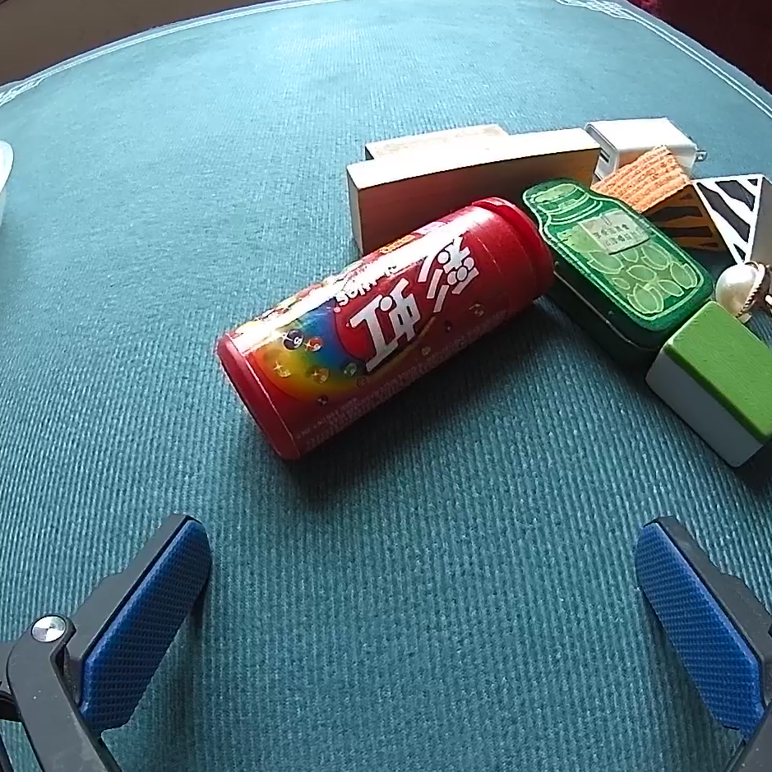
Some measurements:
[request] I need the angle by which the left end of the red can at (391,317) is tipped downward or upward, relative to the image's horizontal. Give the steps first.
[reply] Ends: left (248,410); right (536,227)
Result: 32° down.
